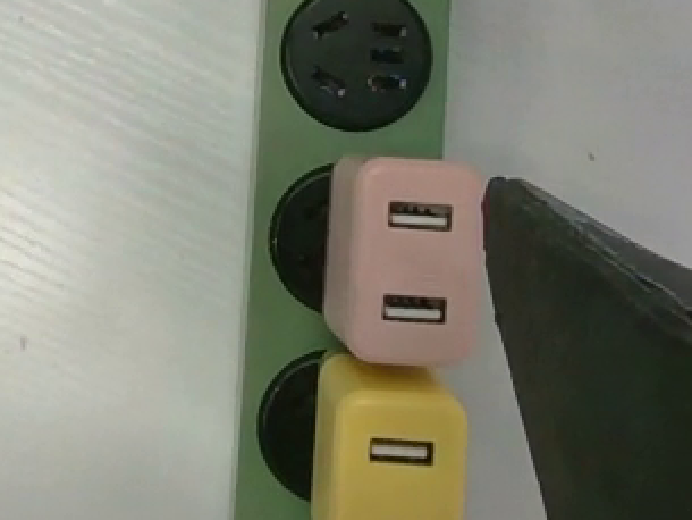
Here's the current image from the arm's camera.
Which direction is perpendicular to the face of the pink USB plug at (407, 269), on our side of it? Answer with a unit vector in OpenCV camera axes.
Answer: (0.15, 0.10, -0.98)
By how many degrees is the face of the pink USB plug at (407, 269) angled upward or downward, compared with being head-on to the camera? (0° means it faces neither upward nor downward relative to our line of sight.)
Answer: 6° down
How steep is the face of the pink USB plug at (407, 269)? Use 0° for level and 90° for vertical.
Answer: 2°
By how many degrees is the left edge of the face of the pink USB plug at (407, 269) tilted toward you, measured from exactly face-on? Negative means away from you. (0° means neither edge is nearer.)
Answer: 12
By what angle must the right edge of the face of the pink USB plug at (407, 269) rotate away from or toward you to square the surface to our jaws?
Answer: turn it 1° toward me
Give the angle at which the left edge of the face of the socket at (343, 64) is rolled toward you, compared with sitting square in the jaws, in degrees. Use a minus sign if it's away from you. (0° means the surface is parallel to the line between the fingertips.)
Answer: 0
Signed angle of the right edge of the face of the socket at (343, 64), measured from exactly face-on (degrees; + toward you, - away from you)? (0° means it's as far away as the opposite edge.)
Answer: -8
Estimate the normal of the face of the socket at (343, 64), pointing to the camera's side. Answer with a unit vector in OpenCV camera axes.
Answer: (0.13, 0.08, -0.99)
